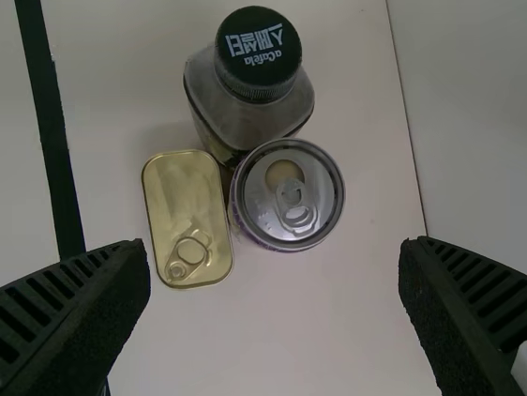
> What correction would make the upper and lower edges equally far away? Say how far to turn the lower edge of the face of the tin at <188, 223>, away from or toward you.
0 deg
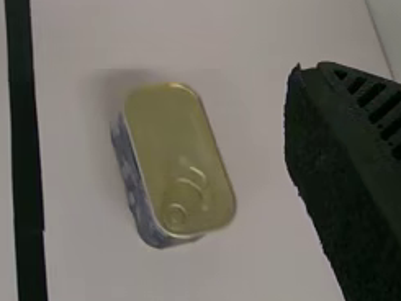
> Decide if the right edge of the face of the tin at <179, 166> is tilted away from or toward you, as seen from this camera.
away from me
